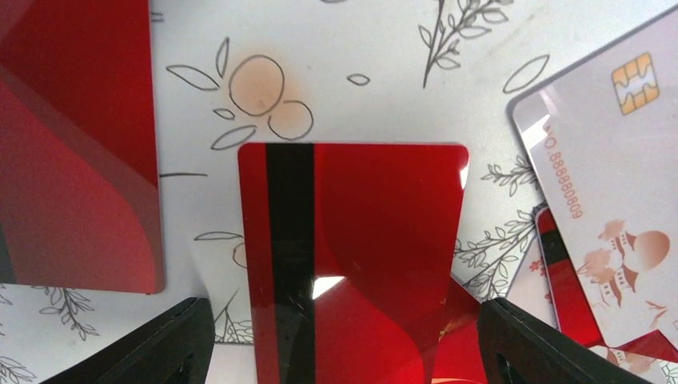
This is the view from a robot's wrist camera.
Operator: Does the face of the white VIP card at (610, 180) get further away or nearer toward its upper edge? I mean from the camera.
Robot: Nearer.
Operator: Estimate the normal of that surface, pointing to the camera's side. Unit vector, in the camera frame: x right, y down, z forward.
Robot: (0.06, 0.36, -0.93)
